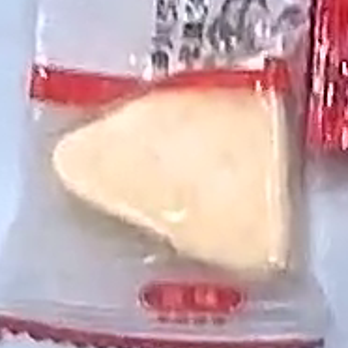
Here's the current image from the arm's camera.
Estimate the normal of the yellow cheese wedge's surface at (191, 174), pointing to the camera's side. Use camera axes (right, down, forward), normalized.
[-0.07, -0.30, -0.95]

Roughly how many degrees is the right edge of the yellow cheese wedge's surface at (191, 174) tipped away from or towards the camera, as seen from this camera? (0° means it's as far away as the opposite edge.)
3° towards

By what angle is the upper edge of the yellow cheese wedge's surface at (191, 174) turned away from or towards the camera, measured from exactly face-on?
17° away

